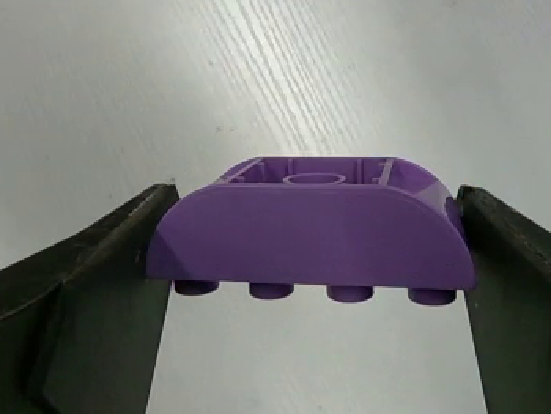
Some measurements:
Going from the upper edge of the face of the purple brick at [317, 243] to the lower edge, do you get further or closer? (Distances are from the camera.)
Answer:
Further
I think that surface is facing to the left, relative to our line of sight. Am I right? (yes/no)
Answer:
Yes
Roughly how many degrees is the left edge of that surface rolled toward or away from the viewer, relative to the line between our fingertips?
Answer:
Away from the viewer by 8 deg
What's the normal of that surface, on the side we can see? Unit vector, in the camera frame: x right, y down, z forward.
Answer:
(-0.22, 0.28, -0.93)
